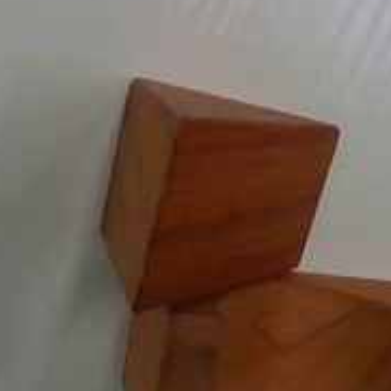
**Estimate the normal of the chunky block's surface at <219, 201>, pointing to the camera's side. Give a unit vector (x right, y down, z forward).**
[0.82, 0.32, -0.48]

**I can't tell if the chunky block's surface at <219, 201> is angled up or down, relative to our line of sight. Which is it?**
down

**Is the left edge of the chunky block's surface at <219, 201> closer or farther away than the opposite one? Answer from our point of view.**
closer

